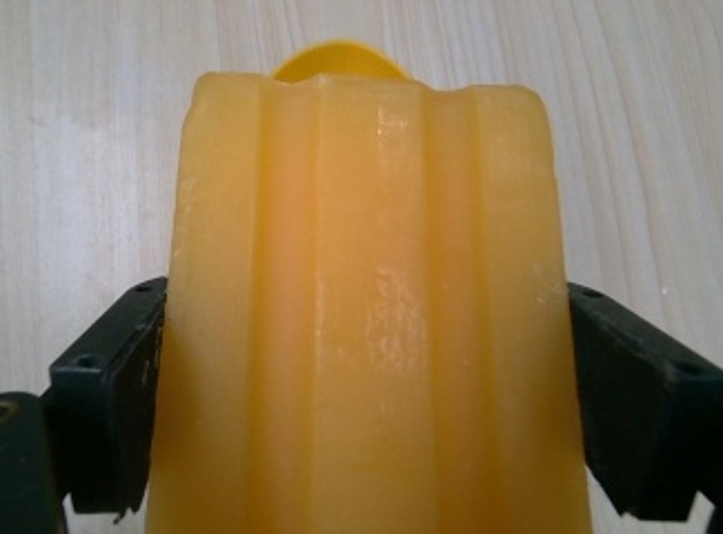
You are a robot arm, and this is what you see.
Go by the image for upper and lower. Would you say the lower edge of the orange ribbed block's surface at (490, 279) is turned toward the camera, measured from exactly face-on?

Yes.

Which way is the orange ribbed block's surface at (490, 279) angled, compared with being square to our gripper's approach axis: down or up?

Up.

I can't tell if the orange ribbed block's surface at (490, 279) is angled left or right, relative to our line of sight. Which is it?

Right.

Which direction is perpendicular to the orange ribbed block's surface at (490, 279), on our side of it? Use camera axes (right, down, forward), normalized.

[0.11, -0.18, -0.98]

